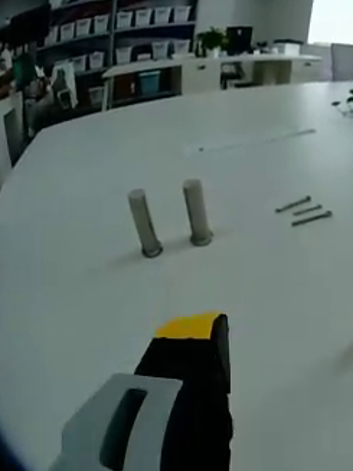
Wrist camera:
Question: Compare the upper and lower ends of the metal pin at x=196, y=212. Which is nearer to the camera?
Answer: Upper.

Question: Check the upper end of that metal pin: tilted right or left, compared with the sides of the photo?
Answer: Left.

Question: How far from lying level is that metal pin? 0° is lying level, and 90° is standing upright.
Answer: 89 degrees.

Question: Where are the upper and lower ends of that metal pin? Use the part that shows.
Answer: x=191, y=179 and x=204, y=245

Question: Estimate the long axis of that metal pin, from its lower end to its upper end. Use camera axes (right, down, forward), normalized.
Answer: (-0.22, -0.82, -0.53)

